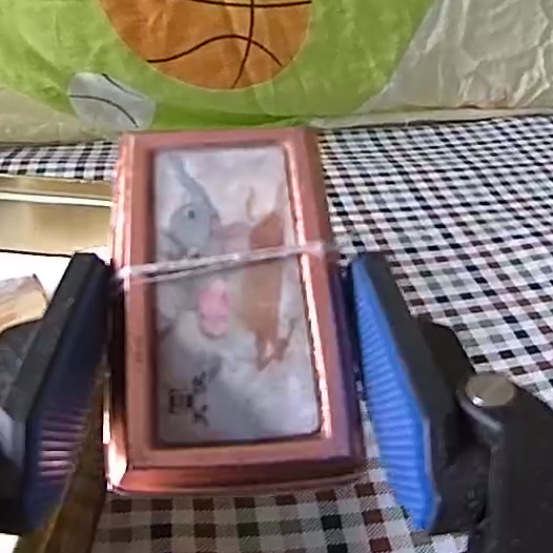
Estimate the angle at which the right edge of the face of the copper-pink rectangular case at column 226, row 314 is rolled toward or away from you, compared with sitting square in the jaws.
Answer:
0 degrees.
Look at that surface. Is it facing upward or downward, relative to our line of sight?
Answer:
Up.
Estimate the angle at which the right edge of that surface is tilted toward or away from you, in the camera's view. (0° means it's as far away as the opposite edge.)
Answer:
Away by 1 degree.
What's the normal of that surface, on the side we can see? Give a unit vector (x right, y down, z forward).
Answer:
x=0.09, y=-0.40, z=-0.91
